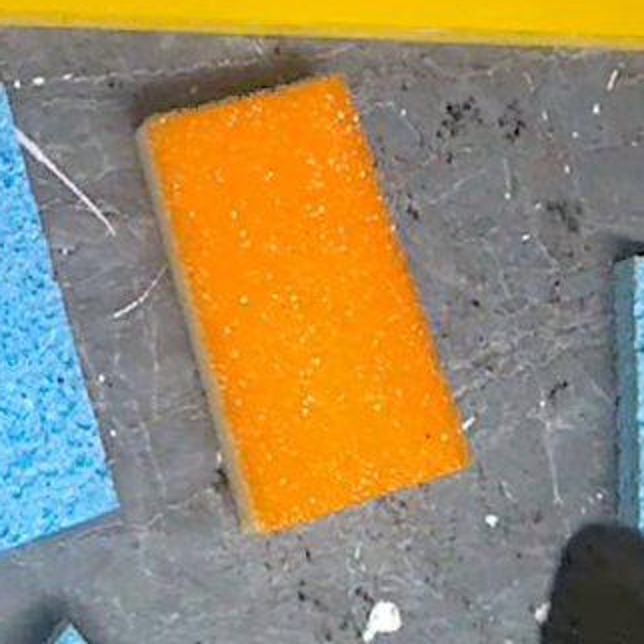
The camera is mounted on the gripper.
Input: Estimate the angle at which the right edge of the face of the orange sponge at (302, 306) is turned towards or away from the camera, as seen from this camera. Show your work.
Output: Normal (right, down, forward): (0.35, -0.14, -0.93)
Result: 20° away
